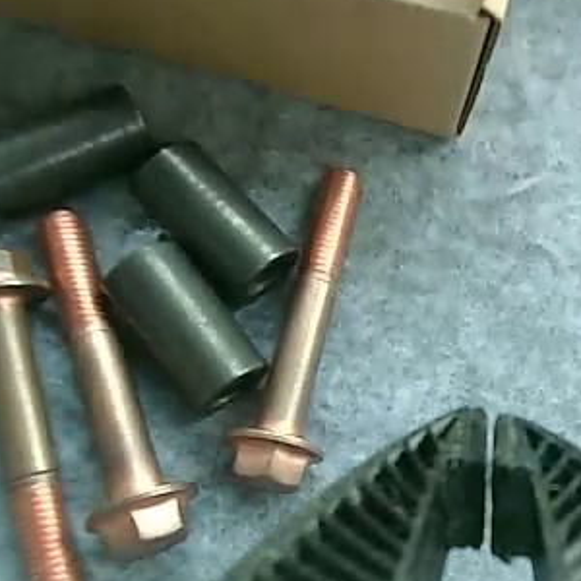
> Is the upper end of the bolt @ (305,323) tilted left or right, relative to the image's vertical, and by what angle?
15° right.
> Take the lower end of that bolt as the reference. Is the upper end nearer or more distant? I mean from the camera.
More distant.
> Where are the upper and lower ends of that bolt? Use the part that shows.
(345,169) and (261,486)
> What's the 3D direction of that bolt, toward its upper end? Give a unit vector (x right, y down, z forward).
[0.23, -0.90, 0.37]
